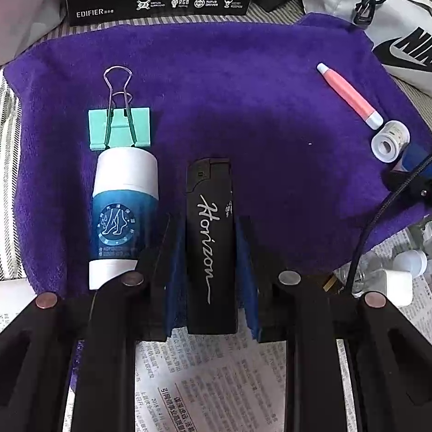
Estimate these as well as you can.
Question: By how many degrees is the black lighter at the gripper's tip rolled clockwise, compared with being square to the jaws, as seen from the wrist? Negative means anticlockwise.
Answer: -3

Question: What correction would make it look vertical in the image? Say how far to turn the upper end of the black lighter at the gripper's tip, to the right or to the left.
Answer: Turn it 2 deg to the right.

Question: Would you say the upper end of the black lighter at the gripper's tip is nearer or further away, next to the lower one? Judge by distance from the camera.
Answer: Further away.

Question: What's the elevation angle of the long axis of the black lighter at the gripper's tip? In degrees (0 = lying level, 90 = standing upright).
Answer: 4 deg.

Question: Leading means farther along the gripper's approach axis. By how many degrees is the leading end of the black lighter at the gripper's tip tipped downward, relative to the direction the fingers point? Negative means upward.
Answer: -47

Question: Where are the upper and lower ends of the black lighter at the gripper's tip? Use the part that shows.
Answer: (207,158) and (214,334)

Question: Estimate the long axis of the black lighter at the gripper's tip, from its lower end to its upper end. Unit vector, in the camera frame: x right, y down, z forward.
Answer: x=-0.04, y=-0.97, z=0.25

